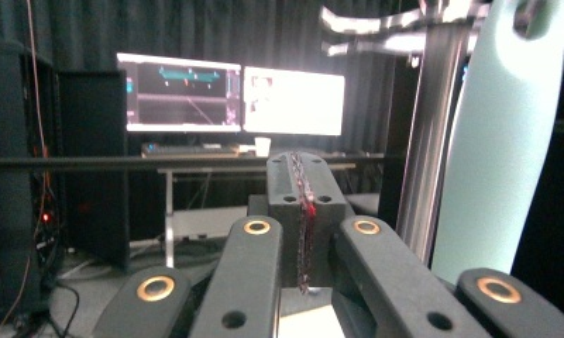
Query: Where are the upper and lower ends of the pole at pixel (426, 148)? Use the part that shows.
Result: (443, 25) and (411, 262)
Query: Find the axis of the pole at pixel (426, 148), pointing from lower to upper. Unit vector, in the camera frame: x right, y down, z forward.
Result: x=0.03, y=-0.97, z=-0.23
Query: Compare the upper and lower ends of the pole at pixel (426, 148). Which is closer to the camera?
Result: Upper.
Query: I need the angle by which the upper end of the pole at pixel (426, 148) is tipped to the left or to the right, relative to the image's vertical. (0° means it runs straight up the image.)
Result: Right by 8 degrees.
